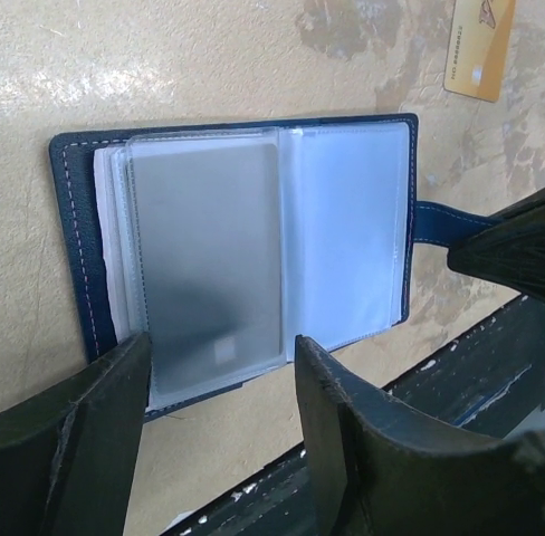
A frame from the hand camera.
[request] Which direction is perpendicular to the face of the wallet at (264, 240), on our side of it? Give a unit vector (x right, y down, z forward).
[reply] (0.59, 0.23, -0.78)
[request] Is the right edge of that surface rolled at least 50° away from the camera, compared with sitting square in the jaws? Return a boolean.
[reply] False
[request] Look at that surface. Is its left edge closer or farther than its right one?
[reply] Closer
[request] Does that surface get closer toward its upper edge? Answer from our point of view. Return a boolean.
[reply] True
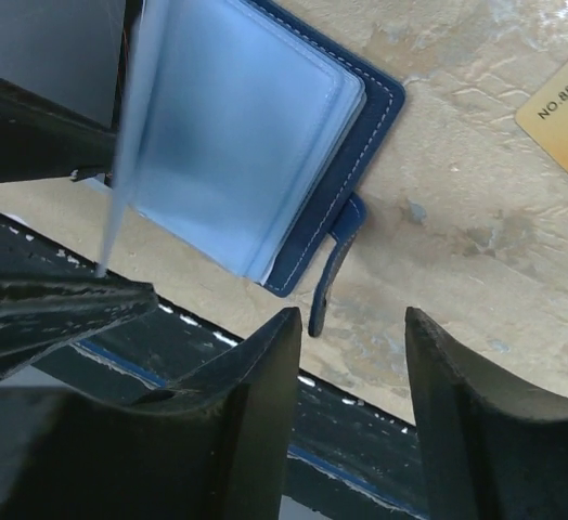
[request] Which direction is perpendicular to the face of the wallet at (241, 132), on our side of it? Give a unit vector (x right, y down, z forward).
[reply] (-0.38, 0.52, -0.76)
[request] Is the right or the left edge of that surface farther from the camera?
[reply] The left edge
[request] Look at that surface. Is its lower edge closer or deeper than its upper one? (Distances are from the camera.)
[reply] Deeper
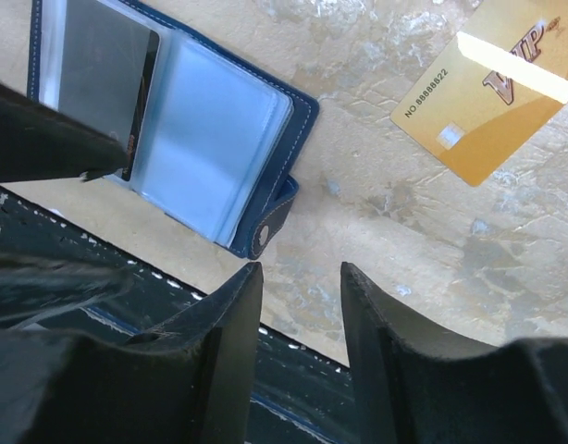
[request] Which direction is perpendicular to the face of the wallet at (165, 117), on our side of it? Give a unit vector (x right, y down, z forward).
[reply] (-0.32, 0.39, -0.87)
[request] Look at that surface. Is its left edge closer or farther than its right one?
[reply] Farther
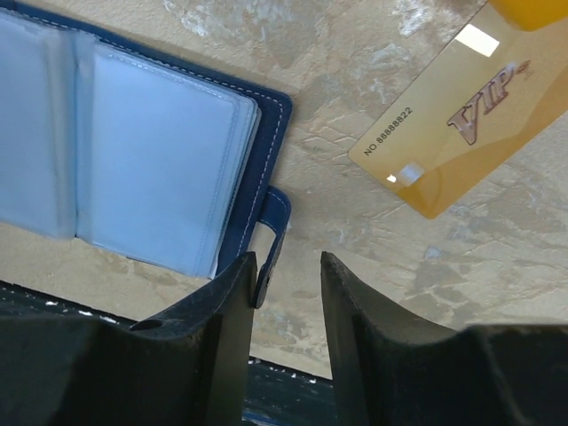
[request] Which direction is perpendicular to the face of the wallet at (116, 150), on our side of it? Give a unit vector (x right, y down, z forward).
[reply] (-0.10, 0.52, -0.85)
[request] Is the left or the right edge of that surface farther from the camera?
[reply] The left edge
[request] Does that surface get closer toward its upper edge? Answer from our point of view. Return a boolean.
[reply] True
